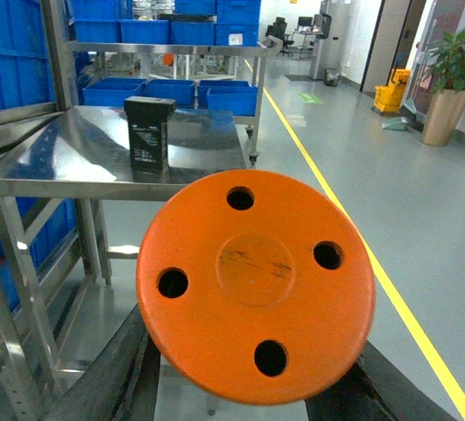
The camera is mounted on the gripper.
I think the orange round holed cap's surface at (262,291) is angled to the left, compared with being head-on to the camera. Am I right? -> No
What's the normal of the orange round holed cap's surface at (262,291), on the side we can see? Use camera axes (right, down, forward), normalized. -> [0.08, -0.17, -0.98]
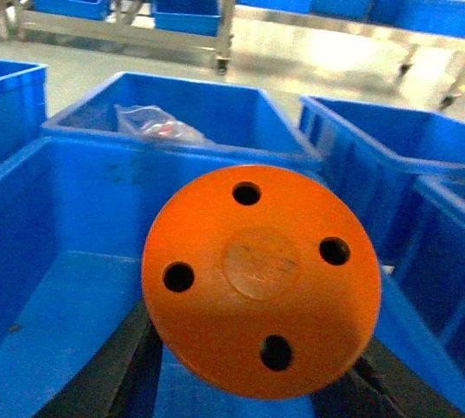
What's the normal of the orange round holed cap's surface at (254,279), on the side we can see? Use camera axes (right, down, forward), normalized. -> [0.01, -0.05, -1.00]
